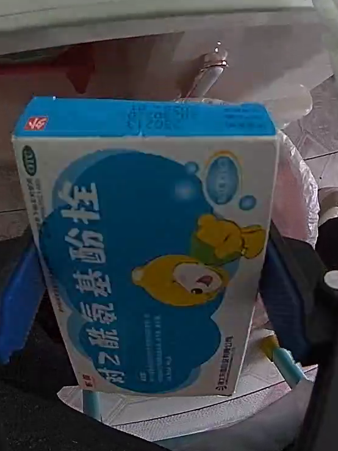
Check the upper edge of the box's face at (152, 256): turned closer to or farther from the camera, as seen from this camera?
Closer to the camera.
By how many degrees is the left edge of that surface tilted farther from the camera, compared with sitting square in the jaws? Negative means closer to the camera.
4
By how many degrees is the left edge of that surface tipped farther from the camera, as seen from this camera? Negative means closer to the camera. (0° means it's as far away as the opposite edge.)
4
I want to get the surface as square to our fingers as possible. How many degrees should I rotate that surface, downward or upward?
Turn it upward by 3 deg.
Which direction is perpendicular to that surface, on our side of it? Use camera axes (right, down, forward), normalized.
(-0.02, 0.58, -0.82)
